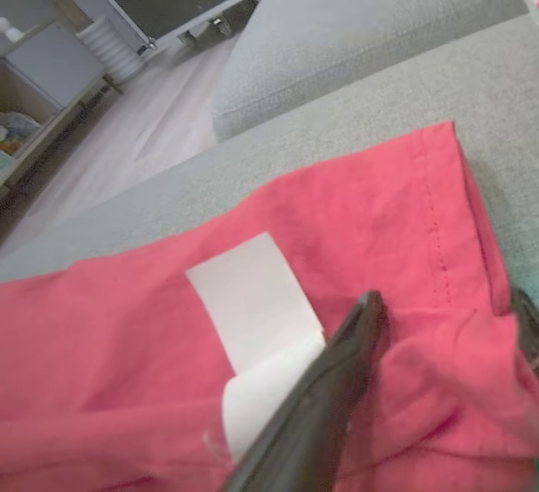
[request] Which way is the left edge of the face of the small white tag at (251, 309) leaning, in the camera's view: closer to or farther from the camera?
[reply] farther
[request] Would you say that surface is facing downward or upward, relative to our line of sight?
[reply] up
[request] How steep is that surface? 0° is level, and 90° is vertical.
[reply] 26°
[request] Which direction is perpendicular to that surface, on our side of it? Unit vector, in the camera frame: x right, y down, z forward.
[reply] (-0.35, -0.36, -0.86)
